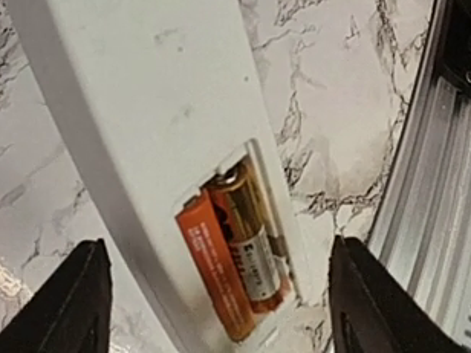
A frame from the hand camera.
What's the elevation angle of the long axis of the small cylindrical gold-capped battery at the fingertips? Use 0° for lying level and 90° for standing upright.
37°.
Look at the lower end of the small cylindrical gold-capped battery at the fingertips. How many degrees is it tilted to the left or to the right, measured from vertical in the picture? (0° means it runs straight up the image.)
To the right by 18°.
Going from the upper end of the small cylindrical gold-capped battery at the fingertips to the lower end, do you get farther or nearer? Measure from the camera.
Farther.
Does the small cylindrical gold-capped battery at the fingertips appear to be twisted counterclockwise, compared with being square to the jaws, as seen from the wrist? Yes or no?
Yes.
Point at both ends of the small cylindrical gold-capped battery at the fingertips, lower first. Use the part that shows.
(272, 309) and (226, 165)
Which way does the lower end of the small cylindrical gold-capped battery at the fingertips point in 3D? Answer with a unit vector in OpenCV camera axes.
x=0.24, y=0.79, z=0.57
